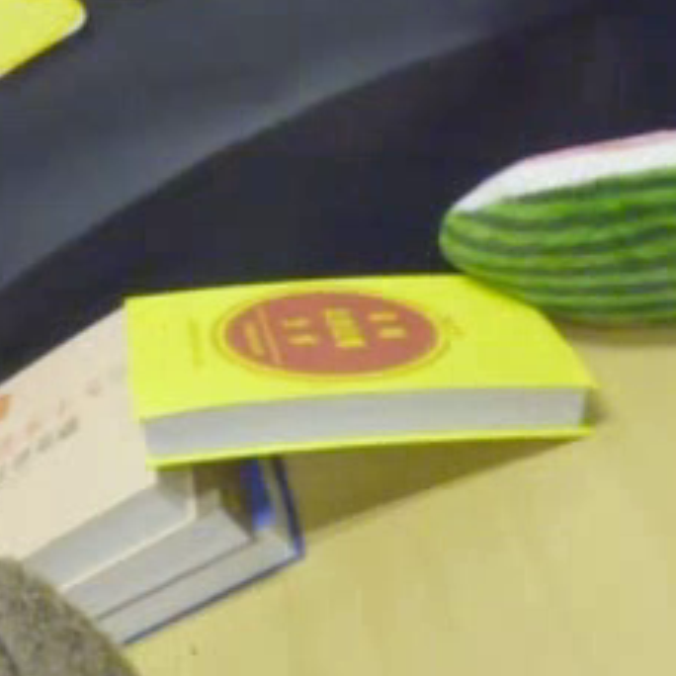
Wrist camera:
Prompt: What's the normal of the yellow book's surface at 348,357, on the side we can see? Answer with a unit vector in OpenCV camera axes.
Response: x=-0.04, y=-0.88, z=-0.46

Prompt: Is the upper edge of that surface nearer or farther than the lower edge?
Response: farther

